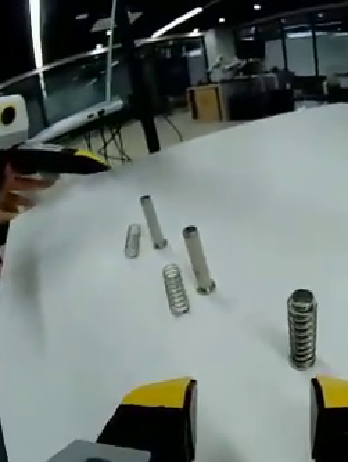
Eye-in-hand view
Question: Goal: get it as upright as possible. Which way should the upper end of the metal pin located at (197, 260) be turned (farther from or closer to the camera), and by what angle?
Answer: Turn it 1° farther from the camera.

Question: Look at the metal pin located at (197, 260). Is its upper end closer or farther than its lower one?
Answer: Closer.

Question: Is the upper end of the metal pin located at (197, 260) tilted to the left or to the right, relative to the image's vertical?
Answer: To the left.

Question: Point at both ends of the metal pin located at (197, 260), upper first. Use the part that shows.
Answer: (188, 226) and (208, 293)

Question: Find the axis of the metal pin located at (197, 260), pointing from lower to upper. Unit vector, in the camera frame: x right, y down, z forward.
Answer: [-0.27, -0.84, -0.48]

